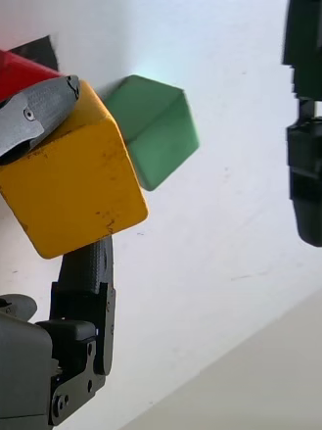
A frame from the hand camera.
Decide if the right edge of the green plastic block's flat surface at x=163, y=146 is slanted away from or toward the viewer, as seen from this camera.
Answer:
Away.
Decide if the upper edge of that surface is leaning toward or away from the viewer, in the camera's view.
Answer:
Toward.
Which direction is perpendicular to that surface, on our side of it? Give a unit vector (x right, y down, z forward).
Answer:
(0.65, 0.43, -0.63)
